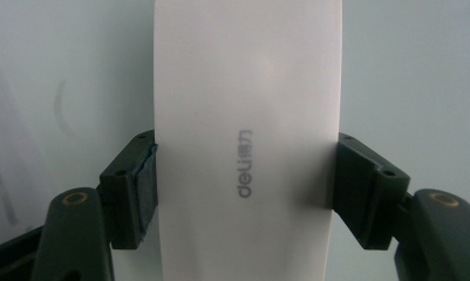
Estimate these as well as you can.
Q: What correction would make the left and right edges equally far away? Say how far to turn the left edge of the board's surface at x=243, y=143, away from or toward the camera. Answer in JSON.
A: {"turn": "away", "degrees": 4}
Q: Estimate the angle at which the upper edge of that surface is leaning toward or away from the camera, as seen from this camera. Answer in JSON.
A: {"direction": "toward", "degrees": 6}
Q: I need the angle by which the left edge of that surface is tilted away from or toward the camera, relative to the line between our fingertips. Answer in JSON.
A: {"direction": "away", "degrees": 1}
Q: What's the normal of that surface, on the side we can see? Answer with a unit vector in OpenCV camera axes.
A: (0.04, 0.10, -0.99)
